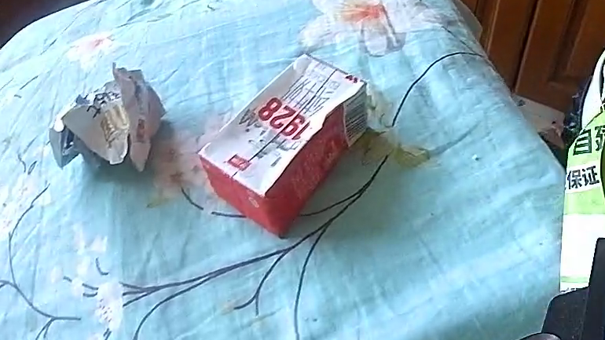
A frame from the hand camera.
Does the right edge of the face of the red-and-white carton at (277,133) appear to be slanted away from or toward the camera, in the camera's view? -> Toward
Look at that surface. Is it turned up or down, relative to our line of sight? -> Up
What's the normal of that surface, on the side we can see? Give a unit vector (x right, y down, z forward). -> (-0.18, -0.64, -0.75)
